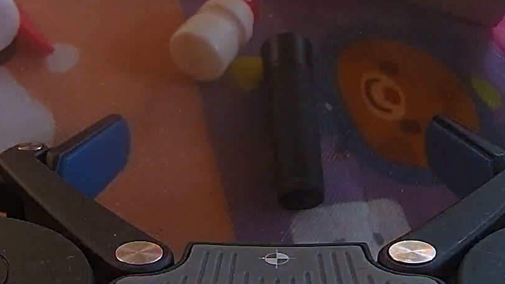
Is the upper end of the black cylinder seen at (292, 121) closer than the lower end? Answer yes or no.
No.
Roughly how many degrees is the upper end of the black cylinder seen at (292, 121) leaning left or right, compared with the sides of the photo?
7° left.
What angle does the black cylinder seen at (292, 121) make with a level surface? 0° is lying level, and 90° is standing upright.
3°.
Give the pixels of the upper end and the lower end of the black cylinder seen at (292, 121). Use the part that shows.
(281, 33) and (303, 209)
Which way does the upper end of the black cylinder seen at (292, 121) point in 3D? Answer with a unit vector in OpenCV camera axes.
x=-0.05, y=-0.86, z=0.51
